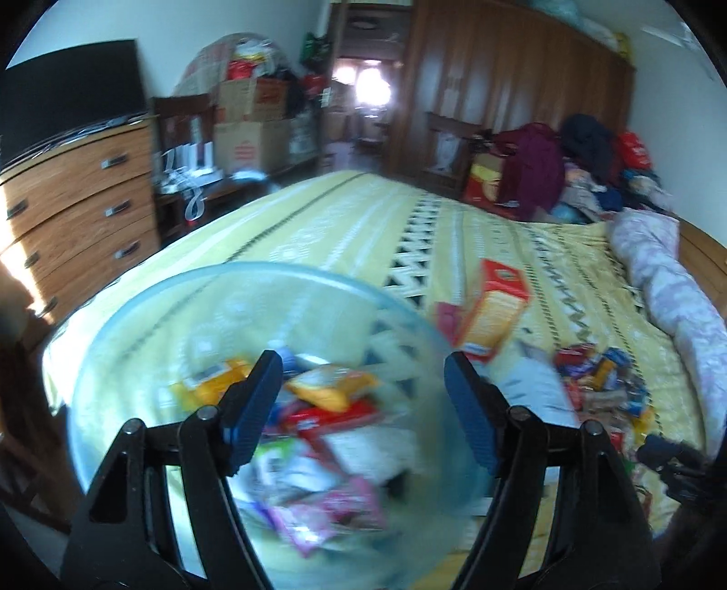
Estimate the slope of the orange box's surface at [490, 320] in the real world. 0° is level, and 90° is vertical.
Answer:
90 deg
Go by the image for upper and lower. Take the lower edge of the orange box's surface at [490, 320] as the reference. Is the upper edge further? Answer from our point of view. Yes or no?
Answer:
no
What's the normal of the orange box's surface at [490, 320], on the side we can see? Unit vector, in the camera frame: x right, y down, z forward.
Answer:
(-0.22, 0.55, -0.80)
